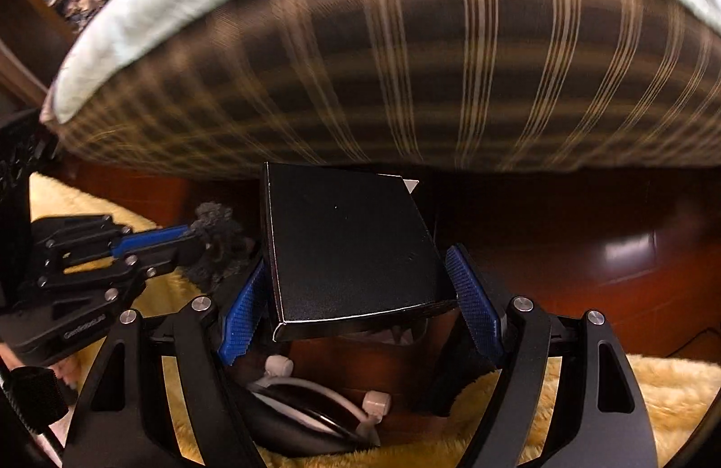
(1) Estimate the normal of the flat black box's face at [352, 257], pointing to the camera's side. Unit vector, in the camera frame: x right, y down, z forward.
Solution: (0.29, -0.53, -0.80)
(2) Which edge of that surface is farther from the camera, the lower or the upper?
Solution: The upper edge.
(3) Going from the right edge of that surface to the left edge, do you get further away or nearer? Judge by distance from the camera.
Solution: Nearer.
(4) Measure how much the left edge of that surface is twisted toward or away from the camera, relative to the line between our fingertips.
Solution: Toward the camera by 16°.
